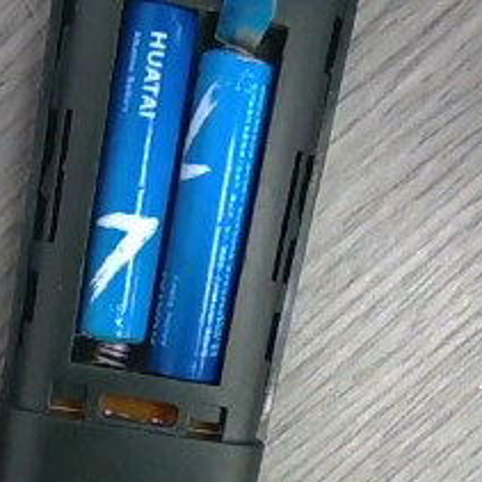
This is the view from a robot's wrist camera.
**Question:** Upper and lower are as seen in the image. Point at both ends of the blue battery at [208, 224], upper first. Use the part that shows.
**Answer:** [240, 51] and [179, 378]

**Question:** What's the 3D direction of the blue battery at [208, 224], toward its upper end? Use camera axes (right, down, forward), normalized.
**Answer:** [0.18, -0.98, 0.11]

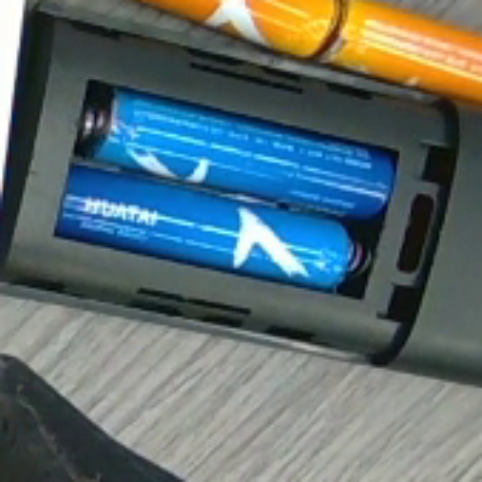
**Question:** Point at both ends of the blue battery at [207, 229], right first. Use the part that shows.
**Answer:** [362, 263] and [63, 198]

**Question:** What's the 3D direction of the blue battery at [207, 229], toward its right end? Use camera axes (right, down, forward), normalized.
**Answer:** [0.87, 0.20, 0.46]

